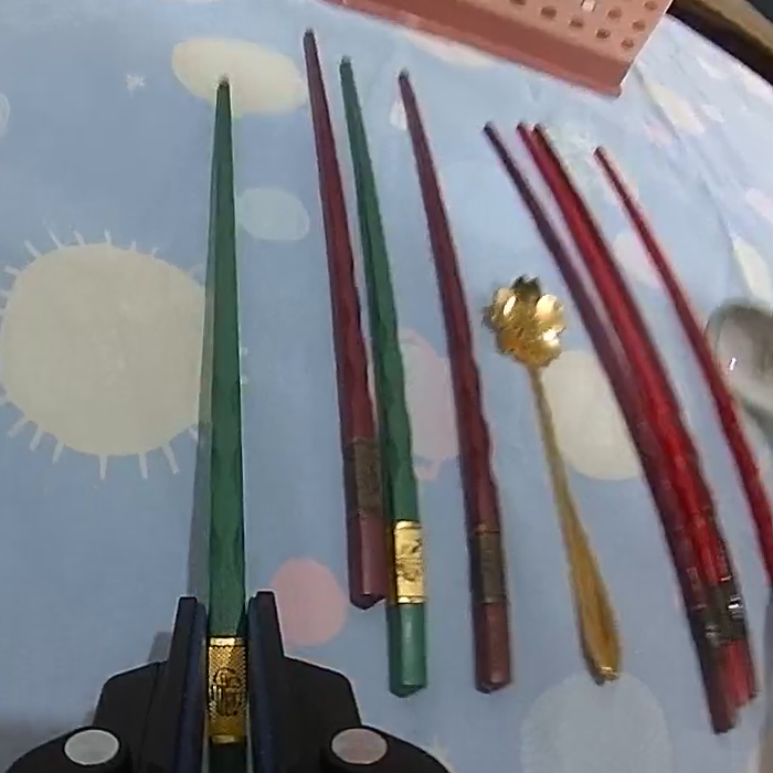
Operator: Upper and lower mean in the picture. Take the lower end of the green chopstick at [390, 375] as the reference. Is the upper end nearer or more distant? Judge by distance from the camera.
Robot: more distant
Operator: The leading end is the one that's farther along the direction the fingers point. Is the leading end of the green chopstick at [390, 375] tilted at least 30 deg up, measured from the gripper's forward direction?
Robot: yep
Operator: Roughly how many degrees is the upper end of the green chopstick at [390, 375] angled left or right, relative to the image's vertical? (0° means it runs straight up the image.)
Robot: left by 6 deg
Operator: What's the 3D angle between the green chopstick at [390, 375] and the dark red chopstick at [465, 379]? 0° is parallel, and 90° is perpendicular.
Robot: 1 deg
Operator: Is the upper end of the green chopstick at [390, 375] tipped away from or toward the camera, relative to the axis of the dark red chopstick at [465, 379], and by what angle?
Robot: 0 deg
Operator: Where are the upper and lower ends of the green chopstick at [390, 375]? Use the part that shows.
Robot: [342, 60] and [411, 694]
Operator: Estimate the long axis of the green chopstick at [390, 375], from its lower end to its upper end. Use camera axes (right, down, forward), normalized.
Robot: [-0.08, -0.84, 0.53]
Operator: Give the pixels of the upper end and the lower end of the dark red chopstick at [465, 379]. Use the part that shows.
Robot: [401, 72] and [493, 691]
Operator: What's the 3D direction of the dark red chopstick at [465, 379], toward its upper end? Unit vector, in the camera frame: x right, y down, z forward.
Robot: [-0.06, -0.84, 0.53]
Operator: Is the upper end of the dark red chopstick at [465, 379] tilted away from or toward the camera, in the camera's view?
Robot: away
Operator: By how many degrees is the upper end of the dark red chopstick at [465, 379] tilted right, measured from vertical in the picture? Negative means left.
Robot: -8
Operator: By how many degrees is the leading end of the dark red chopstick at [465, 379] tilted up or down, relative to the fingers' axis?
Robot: up by 47 deg
